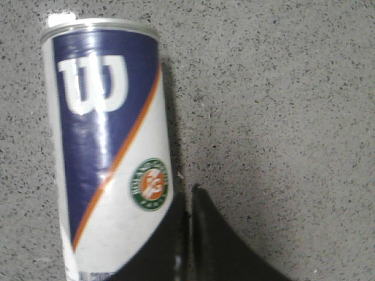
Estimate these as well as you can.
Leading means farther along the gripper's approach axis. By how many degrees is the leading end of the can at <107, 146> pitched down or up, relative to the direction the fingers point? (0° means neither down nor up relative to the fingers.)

Up by 73°

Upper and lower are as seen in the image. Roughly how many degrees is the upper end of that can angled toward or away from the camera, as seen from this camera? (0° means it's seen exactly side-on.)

Toward the camera by 5°

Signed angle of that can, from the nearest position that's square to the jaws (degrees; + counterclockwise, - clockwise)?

2

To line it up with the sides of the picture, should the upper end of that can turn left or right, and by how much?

Turn it right by 4°

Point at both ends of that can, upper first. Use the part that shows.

<97, 17> and <117, 277>

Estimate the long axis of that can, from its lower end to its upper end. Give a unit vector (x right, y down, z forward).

x=-0.06, y=-1.00, z=-0.08

